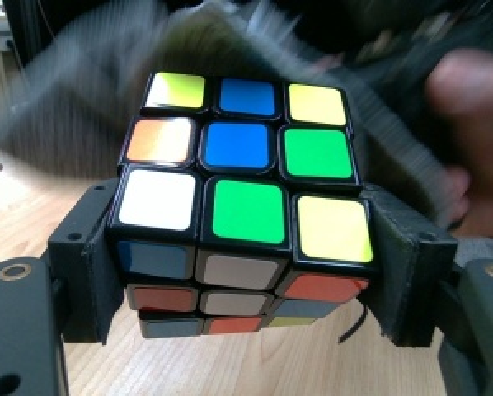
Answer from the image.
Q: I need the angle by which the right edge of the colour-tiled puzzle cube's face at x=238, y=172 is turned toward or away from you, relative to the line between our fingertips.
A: 1 degree away
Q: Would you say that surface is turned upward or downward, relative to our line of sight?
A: Up
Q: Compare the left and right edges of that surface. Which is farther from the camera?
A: Right
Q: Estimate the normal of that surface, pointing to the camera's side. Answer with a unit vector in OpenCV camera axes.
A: (0.14, -0.56, -0.82)
